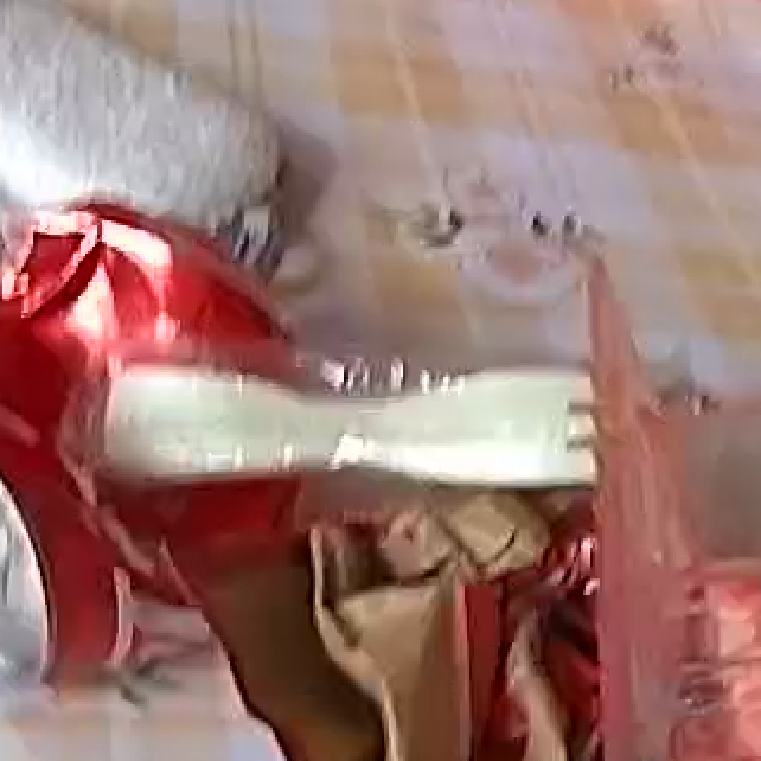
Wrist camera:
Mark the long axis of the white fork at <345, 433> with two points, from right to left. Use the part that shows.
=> <596, 444> and <96, 421>
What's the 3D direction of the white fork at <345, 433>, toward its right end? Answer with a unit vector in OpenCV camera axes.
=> x=1.00, y=0.05, z=-0.07
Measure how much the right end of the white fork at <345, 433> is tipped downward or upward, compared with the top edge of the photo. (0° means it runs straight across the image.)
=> Downward by 3°.
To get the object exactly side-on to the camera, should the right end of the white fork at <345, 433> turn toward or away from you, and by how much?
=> Turn it away from me by 5°.
